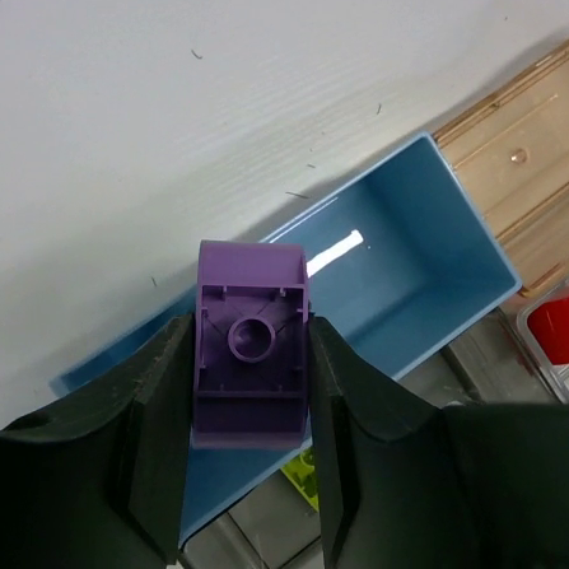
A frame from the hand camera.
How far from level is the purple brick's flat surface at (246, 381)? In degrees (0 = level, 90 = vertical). 10 deg
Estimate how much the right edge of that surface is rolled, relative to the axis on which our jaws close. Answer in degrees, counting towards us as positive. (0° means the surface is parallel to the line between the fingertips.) -5
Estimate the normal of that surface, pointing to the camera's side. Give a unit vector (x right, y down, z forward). x=0.11, y=-0.16, z=-0.98
